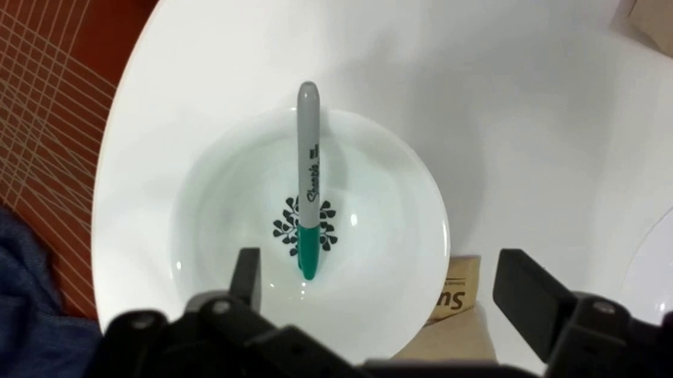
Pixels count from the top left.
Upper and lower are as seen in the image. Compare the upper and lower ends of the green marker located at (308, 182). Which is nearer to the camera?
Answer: Upper.
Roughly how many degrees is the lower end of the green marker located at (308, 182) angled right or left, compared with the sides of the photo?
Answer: 0 degrees.
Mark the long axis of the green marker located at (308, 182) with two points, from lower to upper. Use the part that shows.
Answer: (308, 279) and (308, 81)
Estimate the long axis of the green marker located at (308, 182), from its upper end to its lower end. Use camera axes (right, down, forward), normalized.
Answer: x=-0.04, y=0.78, z=0.62
